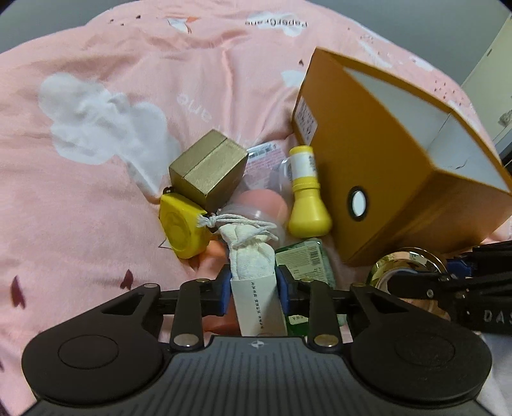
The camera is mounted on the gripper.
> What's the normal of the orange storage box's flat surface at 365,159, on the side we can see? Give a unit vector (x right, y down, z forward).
x=-0.97, y=-0.01, z=-0.23
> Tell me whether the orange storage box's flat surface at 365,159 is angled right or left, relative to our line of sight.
Left
